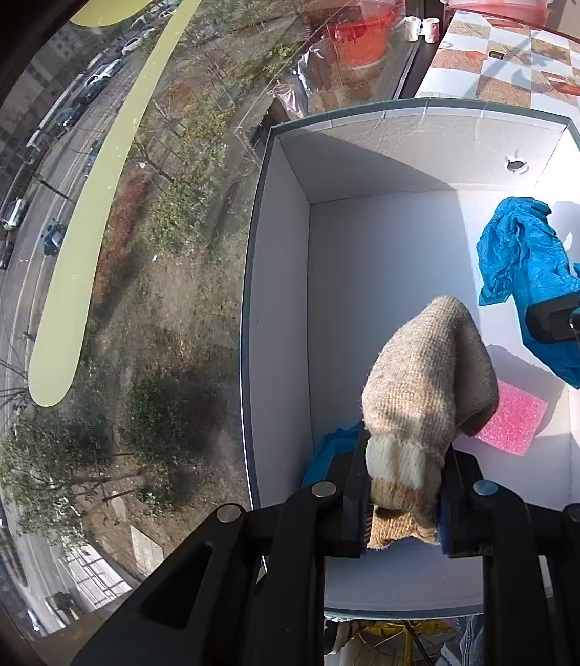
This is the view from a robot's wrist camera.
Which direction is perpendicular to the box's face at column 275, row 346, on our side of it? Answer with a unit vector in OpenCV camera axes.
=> [0.93, -0.08, -0.35]
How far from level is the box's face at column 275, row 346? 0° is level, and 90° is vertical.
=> 89°
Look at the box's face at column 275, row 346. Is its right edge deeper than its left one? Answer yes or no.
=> yes
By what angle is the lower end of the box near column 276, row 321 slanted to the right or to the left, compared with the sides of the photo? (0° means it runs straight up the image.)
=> 1° left
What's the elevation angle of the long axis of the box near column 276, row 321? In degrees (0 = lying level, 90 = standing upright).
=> 1°
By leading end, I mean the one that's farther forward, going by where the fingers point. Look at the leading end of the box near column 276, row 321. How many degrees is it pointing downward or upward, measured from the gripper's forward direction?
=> 66° up
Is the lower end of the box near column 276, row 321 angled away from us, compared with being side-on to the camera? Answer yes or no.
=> no
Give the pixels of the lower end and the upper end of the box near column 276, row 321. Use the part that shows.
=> column 287, row 505 and column 295, row 139
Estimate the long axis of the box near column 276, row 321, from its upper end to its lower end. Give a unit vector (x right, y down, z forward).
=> [0.00, 0.98, -0.21]
